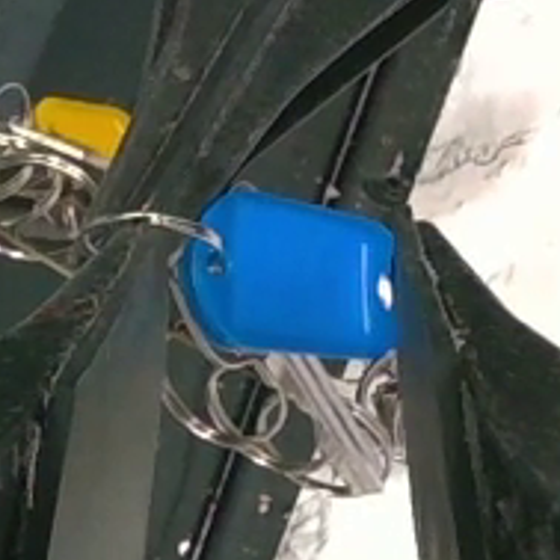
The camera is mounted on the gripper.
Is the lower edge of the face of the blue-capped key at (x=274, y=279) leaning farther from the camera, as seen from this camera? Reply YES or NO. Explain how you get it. Normal (right, down, forward): [0.50, 0.19, -0.85]
Result: YES
